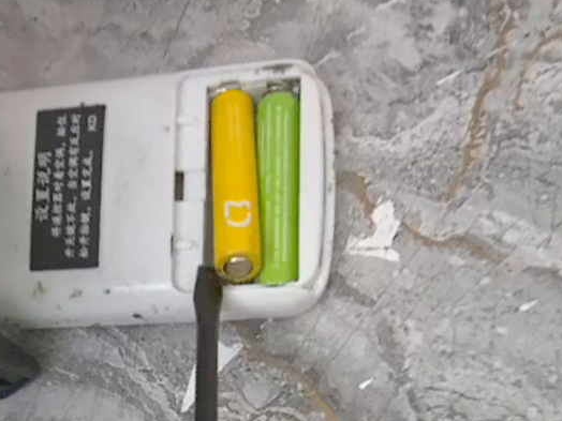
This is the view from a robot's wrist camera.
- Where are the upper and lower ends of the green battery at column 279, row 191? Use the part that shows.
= column 277, row 90 and column 281, row 284
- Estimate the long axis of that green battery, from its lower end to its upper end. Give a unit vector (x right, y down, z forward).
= (-0.03, -0.93, 0.36)
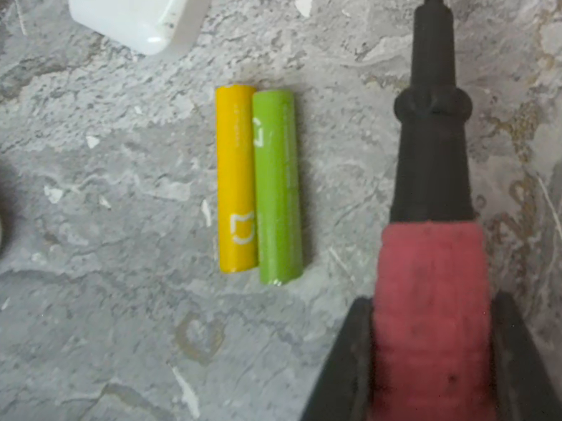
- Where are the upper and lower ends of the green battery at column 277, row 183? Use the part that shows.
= column 272, row 89 and column 282, row 284
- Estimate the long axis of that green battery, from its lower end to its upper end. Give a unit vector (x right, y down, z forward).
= (-0.10, -0.99, -0.11)
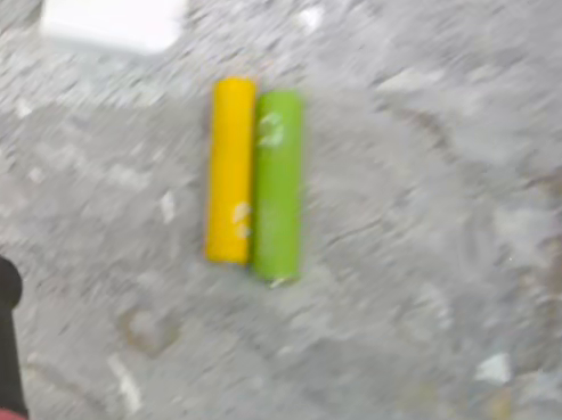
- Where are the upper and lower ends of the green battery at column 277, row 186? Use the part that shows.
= column 281, row 90 and column 273, row 284
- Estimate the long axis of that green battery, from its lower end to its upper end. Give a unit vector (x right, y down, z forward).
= (0.06, -0.98, 0.17)
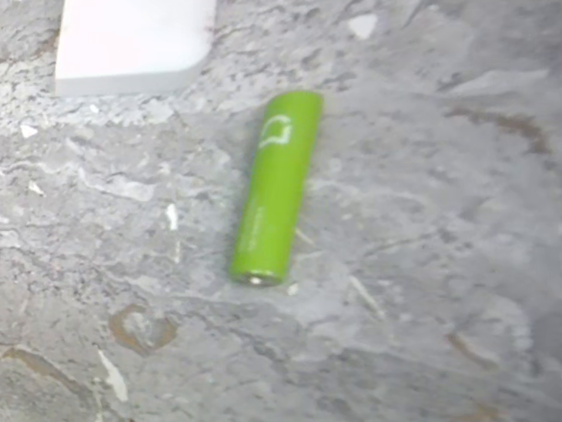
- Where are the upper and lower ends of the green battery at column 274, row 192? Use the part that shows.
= column 298, row 91 and column 253, row 285
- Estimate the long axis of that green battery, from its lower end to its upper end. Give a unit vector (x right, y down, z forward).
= (0.12, -0.92, 0.37)
